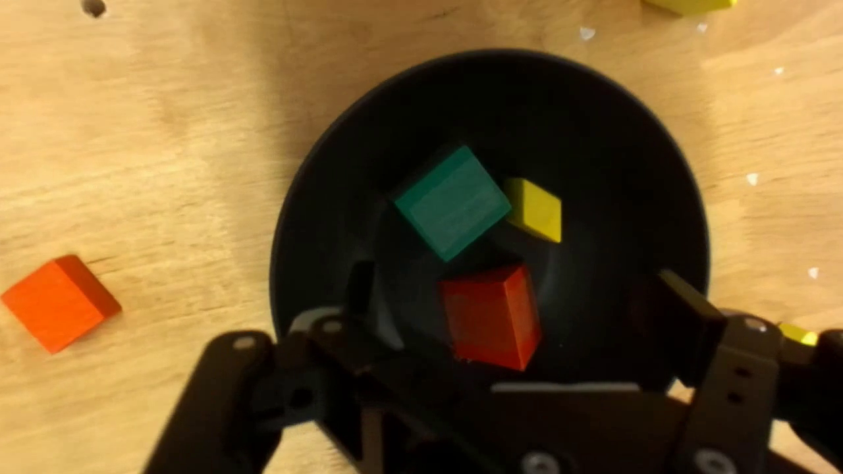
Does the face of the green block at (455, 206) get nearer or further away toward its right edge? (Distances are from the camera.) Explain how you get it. Normal (right, down, forward): [0.18, 0.17, -0.97]
Result: further away
